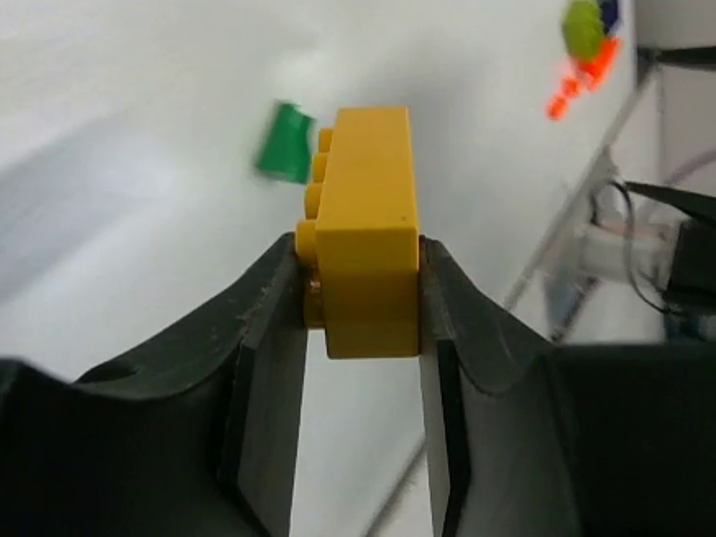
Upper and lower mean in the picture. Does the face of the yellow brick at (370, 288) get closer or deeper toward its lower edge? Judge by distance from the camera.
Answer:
Deeper
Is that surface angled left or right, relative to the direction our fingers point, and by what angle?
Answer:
2° right
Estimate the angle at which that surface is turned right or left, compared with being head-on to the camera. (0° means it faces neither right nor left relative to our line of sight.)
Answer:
1° right
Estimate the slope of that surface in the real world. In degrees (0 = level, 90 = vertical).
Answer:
54°
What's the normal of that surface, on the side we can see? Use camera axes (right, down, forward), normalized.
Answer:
[-0.01, 0.57, -0.82]
